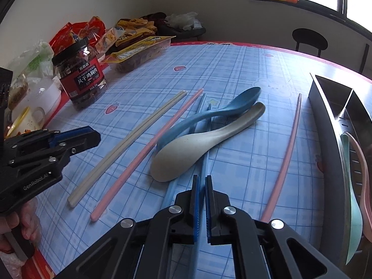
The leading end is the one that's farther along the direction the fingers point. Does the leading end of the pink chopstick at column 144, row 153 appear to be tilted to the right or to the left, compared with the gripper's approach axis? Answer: Right.
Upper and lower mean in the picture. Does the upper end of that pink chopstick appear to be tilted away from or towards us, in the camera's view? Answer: Away.
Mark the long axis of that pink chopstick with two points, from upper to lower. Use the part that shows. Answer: column 203, row 89 and column 91, row 220
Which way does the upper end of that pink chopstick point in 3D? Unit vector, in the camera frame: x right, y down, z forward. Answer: x=0.54, y=-0.69, z=0.48
